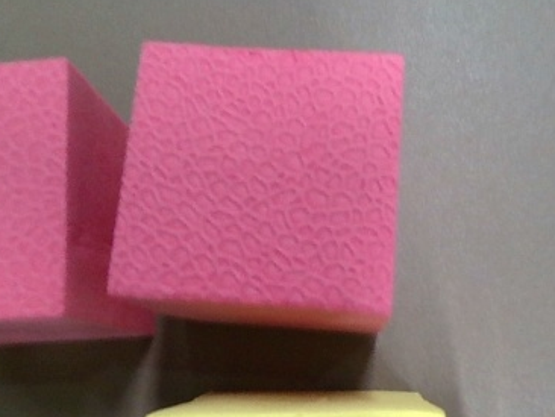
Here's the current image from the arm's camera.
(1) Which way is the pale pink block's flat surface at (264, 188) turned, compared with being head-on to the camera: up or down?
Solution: up
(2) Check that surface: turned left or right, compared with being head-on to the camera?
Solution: left
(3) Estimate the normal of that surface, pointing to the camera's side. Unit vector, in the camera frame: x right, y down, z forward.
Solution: (-0.13, -0.28, -0.95)
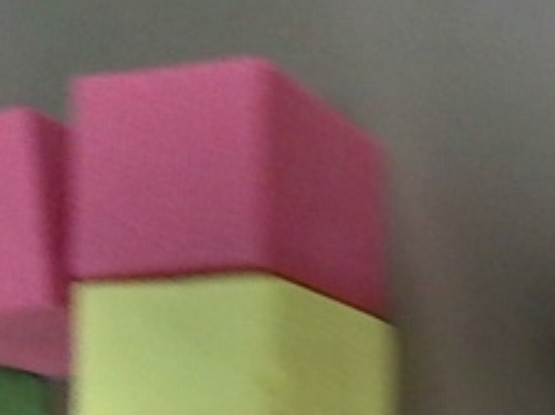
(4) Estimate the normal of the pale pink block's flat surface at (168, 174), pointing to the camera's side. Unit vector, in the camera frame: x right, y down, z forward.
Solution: (-0.59, -0.30, -0.75)
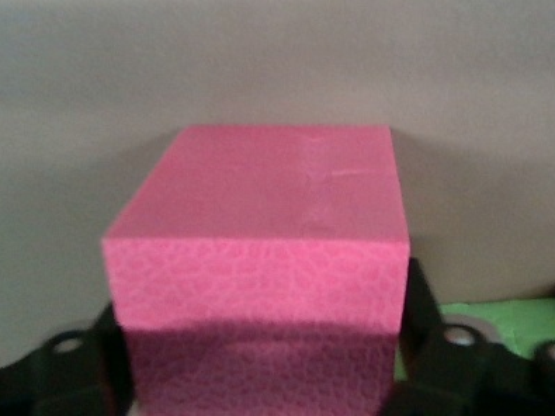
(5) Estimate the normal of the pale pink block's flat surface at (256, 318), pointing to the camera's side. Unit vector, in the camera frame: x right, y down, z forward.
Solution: (-0.09, 0.57, -0.82)
